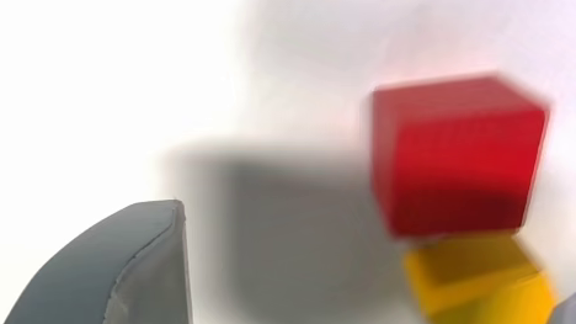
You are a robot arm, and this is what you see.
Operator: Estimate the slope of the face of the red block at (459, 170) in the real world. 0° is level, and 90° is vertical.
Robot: 2 deg
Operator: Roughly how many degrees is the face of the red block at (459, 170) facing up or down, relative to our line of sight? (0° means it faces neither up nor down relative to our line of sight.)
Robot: down by 26 deg
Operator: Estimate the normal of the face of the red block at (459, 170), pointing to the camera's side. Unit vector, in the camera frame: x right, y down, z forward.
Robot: [0.01, 0.40, -0.92]
